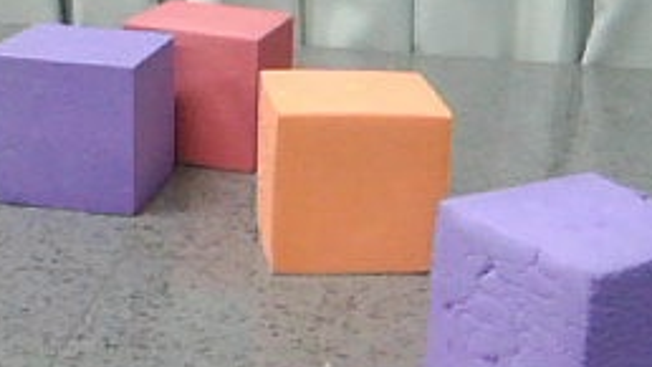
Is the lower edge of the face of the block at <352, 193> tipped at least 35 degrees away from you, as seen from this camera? nope
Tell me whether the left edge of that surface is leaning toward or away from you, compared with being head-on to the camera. toward
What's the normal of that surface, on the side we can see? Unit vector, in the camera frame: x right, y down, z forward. [0.12, 0.34, -0.93]
